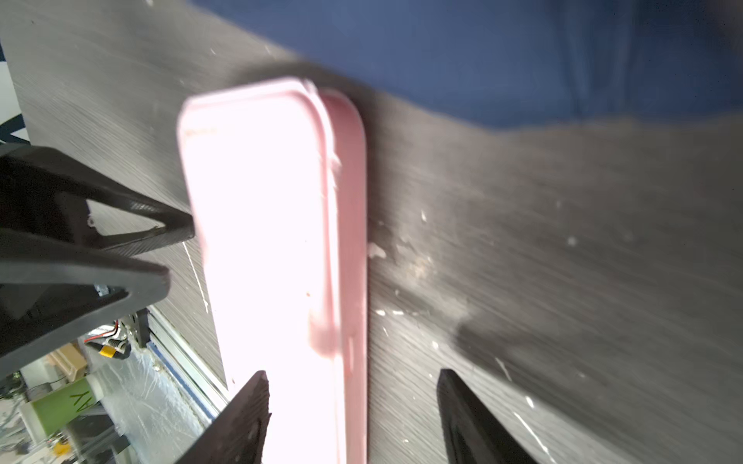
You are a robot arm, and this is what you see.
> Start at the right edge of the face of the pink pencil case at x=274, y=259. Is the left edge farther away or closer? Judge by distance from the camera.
farther away
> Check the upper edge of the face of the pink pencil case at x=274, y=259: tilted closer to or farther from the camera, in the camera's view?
closer
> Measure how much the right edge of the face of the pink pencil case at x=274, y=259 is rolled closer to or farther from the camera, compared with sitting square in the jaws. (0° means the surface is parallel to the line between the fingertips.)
closer by 31°
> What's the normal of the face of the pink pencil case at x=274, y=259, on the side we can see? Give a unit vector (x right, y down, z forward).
x=-0.47, y=0.28, z=-0.84
